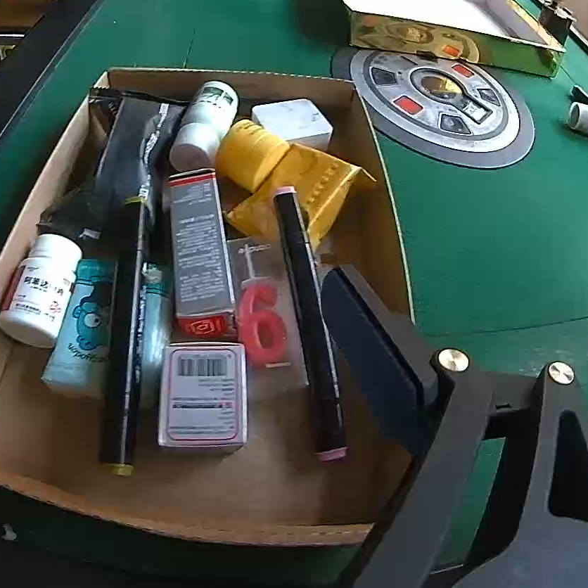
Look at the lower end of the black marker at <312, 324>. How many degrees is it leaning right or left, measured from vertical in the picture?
11 degrees right
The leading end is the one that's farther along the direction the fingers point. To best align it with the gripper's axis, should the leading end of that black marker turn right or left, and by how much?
turn it 3 degrees right
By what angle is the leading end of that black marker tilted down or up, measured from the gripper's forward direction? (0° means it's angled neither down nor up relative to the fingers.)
36 degrees up
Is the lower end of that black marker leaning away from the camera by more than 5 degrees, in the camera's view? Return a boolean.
false
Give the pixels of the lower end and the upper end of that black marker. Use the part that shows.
<333, 460> and <282, 187>
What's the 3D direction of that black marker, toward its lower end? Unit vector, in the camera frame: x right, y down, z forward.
(0.20, 0.94, -0.29)
